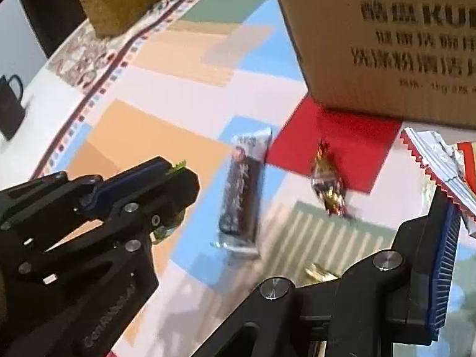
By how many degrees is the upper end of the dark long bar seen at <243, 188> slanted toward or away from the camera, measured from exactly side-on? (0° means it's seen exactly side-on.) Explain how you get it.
Ends: upper <254, 125>; lower <236, 251>
Axis, lower to upper (right, down, forward): x=0.18, y=-0.83, z=0.52
Result: Away by 31°
